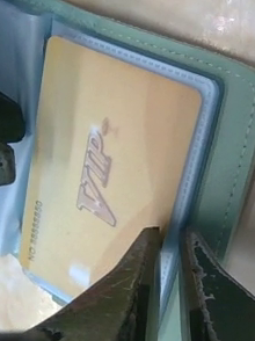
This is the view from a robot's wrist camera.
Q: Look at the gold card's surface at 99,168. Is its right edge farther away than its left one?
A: No
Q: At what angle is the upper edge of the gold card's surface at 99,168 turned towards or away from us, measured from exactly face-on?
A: Towards by 13°
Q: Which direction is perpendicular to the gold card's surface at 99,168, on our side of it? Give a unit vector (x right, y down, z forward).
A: x=-0.62, y=0.18, z=-0.77
